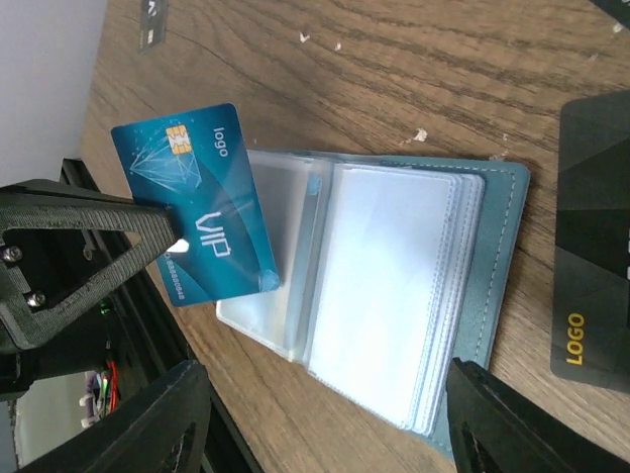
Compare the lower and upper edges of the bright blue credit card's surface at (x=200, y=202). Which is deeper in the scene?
lower

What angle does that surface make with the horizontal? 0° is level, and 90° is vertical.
45°

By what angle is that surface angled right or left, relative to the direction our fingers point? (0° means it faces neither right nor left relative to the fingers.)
2° left

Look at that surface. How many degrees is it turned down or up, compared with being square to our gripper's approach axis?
7° up

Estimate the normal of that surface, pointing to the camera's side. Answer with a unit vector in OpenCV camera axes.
(-0.05, 0.29, -0.95)

